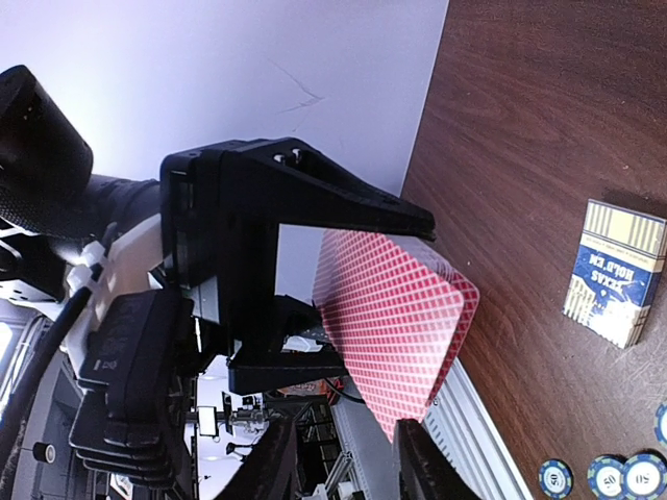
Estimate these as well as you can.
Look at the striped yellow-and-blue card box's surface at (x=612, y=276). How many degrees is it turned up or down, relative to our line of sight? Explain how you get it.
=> Normal (right, down, forward): (-0.96, 0.00, -0.28)
Result: down by 3°
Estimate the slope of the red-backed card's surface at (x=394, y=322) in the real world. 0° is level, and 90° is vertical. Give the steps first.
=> Normal (right, down, forward): (-0.92, -0.03, -0.39)
Up: (-0.96, -0.01, -0.28)
Result: 7°
